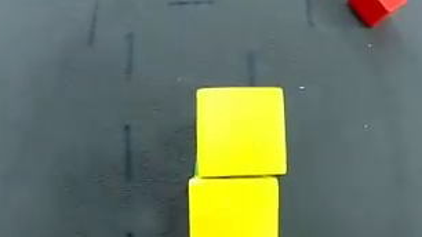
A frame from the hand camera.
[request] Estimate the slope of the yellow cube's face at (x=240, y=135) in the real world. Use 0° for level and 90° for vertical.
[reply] 2°.
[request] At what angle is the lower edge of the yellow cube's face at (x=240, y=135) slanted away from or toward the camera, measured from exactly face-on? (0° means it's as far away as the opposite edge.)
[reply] 6° toward.
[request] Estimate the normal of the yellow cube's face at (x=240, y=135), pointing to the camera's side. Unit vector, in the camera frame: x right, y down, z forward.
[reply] (-0.01, -0.16, -0.99)
